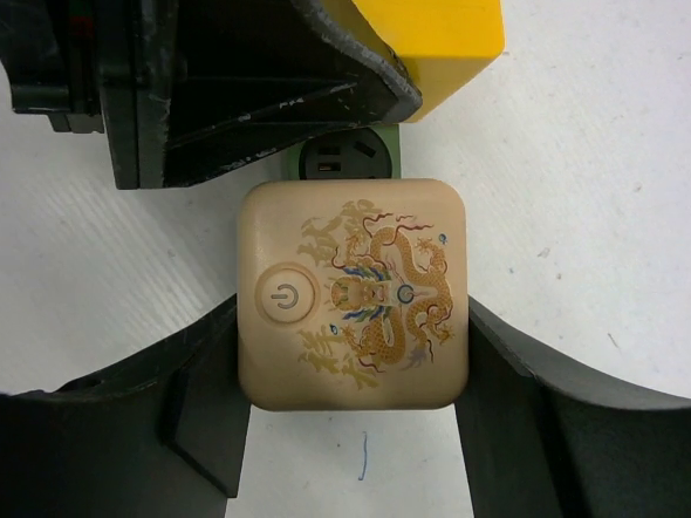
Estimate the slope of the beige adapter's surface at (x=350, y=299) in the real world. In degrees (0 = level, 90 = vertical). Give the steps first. Normal (right, down, forward): x=-0.01, y=-0.01, z=-1.00
Up: x=0.18, y=0.06, z=-0.98
Result: 11°.
